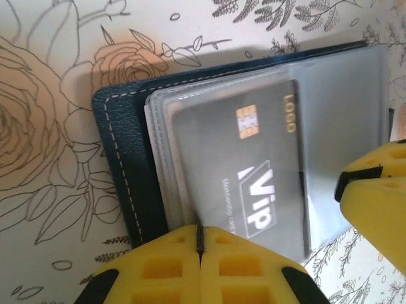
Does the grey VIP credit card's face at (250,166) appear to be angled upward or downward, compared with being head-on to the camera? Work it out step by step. Normal (right, down, forward): [0.53, 0.16, -0.83]
Result: down
